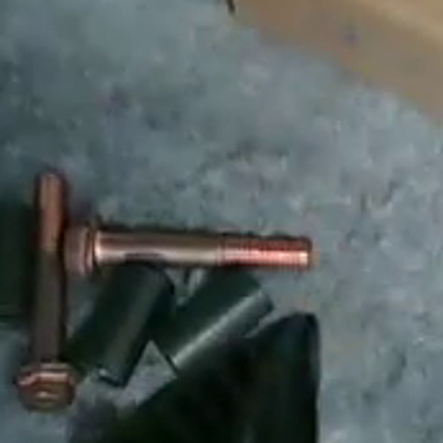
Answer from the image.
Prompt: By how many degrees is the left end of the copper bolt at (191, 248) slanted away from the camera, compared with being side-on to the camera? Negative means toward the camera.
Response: 4

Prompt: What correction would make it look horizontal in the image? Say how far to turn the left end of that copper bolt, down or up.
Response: turn it down by 2°

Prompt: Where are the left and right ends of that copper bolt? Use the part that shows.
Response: (64, 244) and (313, 252)

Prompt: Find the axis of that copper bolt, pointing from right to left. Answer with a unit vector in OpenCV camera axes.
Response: [-1.00, -0.04, 0.04]

